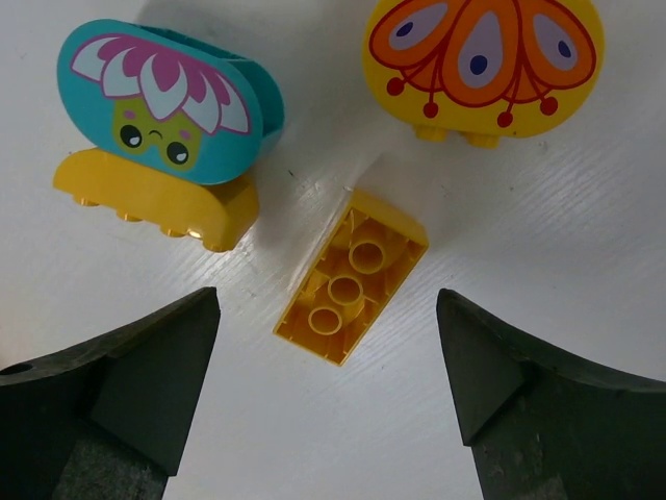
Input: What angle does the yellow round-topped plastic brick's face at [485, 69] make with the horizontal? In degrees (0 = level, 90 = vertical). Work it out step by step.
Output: Normal (right, down, forward): (-0.11, 0.42, -0.90)
Up: (-0.11, 0.41, -0.90)
Result: 0 degrees
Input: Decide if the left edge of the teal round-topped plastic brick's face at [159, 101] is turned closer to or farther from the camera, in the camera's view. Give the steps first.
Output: Normal (right, down, forward): (-0.10, 0.39, -0.91)
Result: farther from the camera
